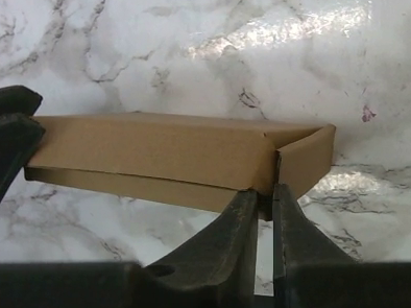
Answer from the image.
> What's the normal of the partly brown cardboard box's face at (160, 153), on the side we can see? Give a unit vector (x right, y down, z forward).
x=-0.42, y=-0.33, z=-0.84
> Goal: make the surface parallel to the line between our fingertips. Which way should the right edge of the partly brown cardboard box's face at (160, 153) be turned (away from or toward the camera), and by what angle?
Turn it 15 degrees away from the camera
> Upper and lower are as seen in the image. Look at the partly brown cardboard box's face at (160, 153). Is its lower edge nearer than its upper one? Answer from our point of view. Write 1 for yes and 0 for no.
1
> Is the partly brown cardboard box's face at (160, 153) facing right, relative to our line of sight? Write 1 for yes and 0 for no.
0
